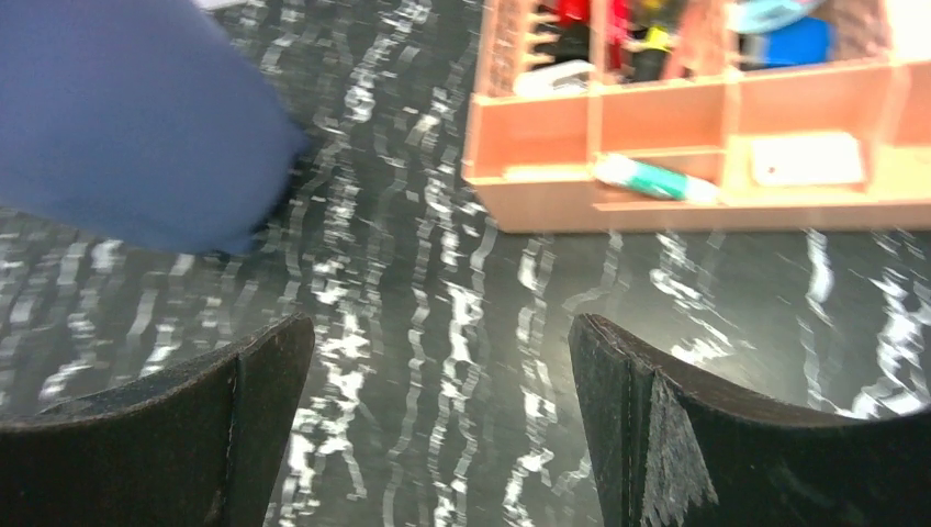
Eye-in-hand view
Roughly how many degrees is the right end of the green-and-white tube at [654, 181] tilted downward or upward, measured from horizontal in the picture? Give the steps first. Ends: right [717, 199]; left [595, 165]
Result: down by 16 degrees
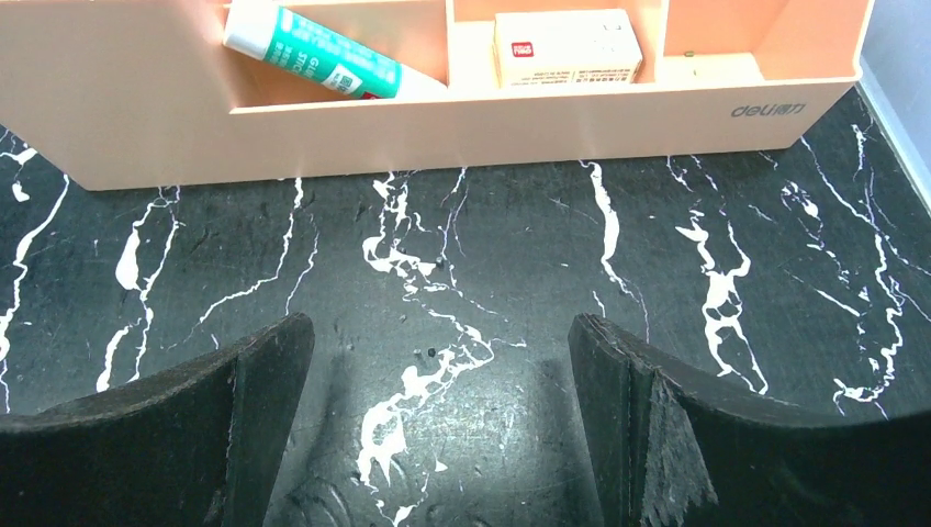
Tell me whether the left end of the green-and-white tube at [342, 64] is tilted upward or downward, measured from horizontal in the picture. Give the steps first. Ends: left [225, 26]; right [443, 97]
Result: up
